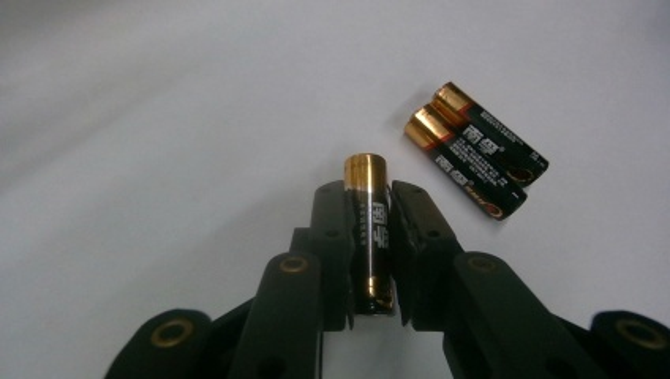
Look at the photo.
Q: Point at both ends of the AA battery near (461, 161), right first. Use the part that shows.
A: (515, 210) and (411, 116)
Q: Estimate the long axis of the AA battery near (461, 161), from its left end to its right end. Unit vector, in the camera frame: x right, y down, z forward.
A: (0.69, 0.70, -0.20)
